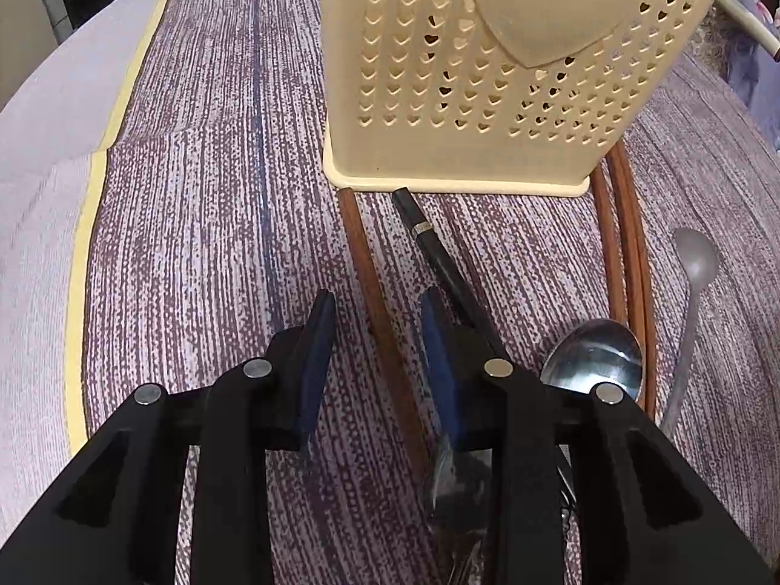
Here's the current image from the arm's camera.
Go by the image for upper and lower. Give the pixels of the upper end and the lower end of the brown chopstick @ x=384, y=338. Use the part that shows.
x=343, y=189 and x=428, y=483
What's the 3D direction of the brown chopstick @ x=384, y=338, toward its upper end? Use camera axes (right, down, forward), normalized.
[-0.27, -0.91, 0.30]
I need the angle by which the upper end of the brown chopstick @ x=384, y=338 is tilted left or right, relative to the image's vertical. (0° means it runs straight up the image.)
left by 16°
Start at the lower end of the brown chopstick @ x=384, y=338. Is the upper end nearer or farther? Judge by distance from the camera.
farther
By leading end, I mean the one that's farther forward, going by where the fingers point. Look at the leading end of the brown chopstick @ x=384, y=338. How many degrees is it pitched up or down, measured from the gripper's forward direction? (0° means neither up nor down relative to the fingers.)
up by 42°
